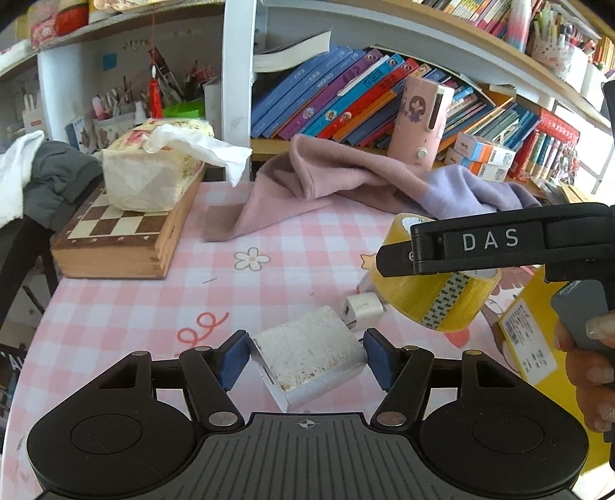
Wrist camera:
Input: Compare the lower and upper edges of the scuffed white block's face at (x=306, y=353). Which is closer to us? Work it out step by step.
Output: Normal (right, down, forward): (0.04, -0.78, -0.63)
Result: the lower edge
